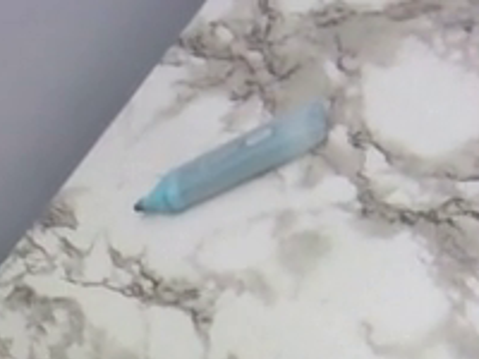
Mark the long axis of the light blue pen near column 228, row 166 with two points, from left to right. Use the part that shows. column 136, row 212 and column 330, row 116
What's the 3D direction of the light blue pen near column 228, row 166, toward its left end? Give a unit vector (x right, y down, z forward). x=-0.86, y=0.36, z=0.36
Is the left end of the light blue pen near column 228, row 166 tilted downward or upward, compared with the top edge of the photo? down
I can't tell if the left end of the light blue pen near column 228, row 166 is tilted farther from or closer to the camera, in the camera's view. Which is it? farther
